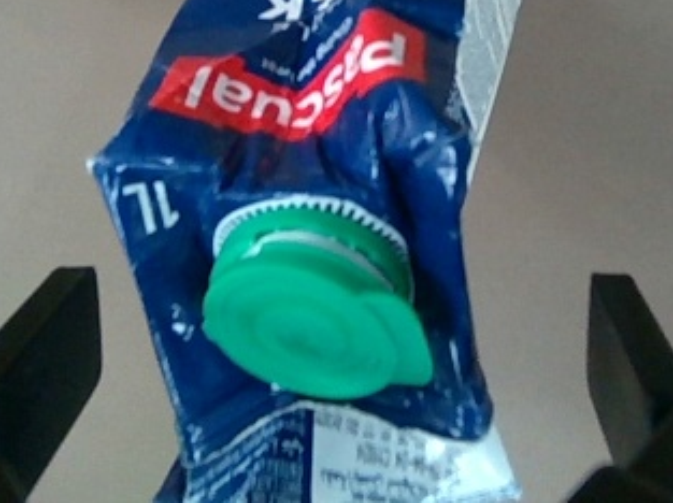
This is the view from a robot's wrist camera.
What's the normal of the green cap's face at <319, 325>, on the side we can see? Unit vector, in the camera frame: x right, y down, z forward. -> (-0.26, 0.72, -0.64)
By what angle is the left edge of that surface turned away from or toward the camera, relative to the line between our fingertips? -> 12 deg away from the camera
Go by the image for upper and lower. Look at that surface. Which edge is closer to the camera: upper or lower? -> The upper edge
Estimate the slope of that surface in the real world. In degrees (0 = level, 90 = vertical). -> 8 deg
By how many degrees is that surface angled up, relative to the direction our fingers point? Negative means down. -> -24
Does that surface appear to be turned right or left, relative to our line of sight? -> Left
